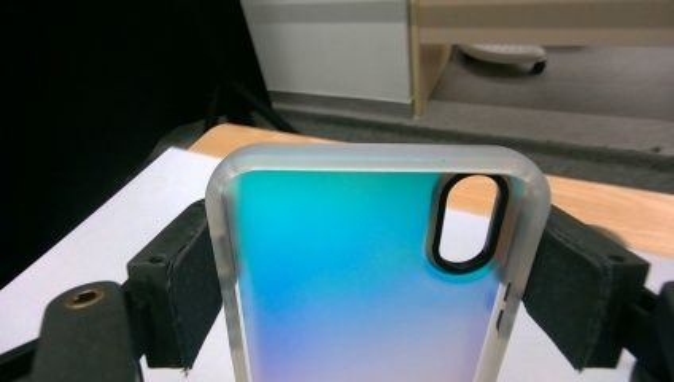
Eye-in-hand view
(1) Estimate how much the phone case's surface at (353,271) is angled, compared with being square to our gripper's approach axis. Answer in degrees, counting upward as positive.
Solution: -6
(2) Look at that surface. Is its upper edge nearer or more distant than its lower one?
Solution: Nearer.
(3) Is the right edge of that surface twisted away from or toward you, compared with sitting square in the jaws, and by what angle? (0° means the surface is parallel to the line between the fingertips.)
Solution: Away by 2 degrees.
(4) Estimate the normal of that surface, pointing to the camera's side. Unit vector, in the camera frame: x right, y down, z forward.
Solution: x=0.05, y=0.40, z=-0.91
